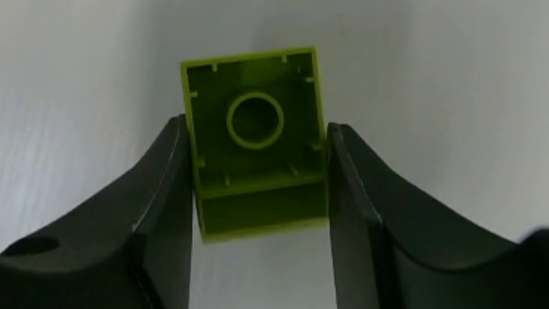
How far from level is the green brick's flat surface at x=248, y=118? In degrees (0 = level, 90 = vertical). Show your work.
Normal (right, down, forward): x=0.10, y=0.12, z=-0.99
Up: x=-0.02, y=0.14, z=-0.99
Result: 7°.
